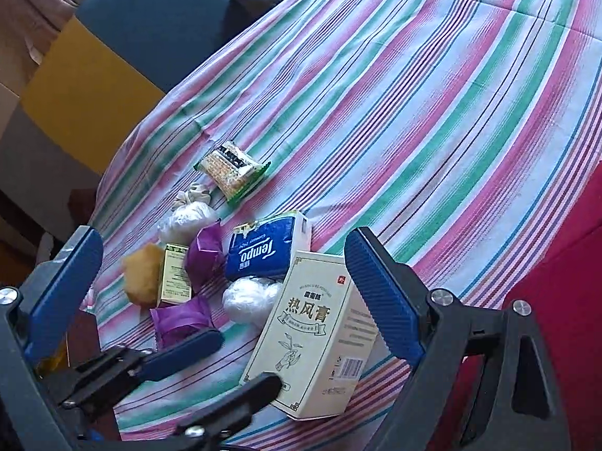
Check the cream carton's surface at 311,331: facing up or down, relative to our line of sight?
up
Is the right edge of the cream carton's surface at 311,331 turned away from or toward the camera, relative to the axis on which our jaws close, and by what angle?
toward by 47 degrees
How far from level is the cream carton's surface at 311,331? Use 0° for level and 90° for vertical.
2 degrees
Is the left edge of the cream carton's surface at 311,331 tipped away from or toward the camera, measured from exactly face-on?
away
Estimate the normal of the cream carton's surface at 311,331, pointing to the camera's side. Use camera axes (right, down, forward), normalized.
[-0.58, -0.37, -0.72]
